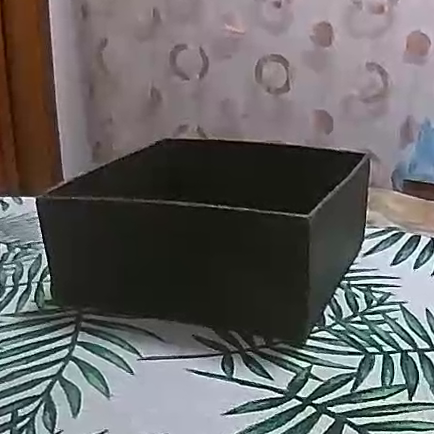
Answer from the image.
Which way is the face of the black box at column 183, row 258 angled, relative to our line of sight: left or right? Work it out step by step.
Normal (right, down, forward): x=-0.38, y=0.33, z=-0.86
Result: left

